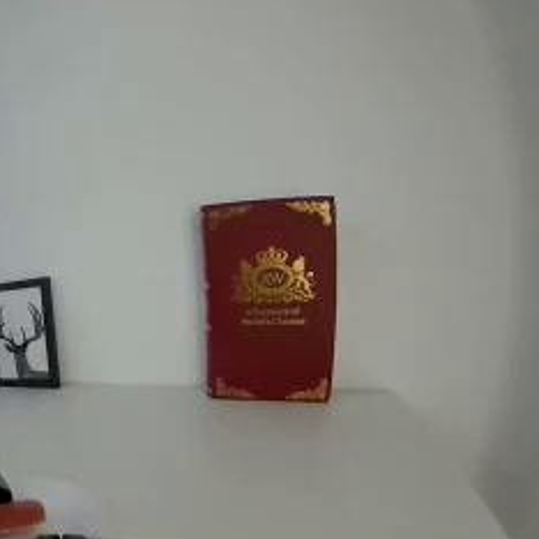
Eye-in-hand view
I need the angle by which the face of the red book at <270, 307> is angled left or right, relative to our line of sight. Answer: right by 3°
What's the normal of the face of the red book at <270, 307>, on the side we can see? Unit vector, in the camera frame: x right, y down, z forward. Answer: x=0.06, y=0.03, z=-1.00
